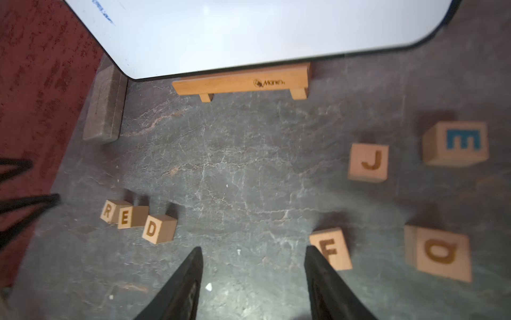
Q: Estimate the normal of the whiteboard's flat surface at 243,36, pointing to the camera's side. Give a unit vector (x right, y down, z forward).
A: [-0.32, 0.79, -0.52]
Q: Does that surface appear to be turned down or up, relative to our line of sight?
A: down
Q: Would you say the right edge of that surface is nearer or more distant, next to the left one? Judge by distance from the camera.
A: nearer
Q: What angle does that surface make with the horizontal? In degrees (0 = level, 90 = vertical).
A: 66 deg
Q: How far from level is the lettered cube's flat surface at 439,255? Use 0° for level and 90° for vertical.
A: 2 deg
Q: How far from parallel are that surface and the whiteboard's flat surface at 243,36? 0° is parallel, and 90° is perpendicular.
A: 67 deg
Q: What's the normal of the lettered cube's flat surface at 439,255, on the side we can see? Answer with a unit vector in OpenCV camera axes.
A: [-0.39, -0.24, -0.89]
